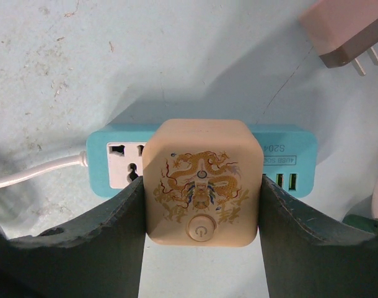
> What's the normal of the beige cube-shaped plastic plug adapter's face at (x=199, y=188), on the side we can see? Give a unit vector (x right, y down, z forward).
x=-0.05, y=0.24, z=-0.97
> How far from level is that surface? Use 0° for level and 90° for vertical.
0 deg
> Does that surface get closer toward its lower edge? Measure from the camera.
nope
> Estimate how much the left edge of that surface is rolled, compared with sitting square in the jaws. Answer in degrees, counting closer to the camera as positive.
1
